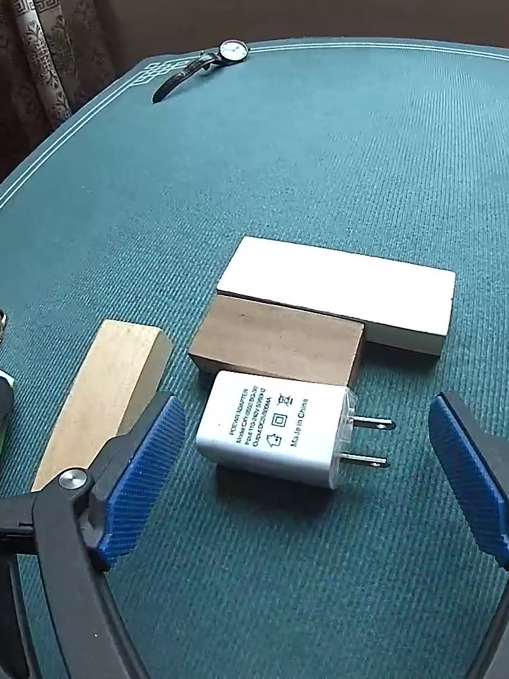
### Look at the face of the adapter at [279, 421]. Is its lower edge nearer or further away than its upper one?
nearer

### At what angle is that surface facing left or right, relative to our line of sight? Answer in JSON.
{"direction": "left", "degrees": 11}

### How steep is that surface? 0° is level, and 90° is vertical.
0°

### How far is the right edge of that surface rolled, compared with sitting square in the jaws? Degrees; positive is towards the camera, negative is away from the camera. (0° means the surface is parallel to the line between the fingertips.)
7

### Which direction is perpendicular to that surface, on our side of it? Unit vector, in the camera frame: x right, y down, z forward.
x=-0.23, y=-0.53, z=-0.82

